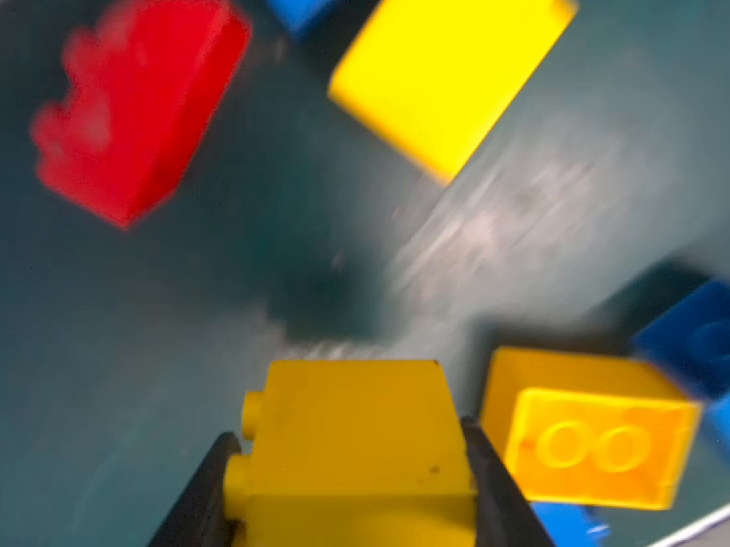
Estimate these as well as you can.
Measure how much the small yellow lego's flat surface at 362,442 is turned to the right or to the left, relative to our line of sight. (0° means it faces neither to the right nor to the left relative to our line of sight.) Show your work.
Normal (right, down, forward): (0.04, -0.89, -0.46)
Result: To the right by 3 degrees.
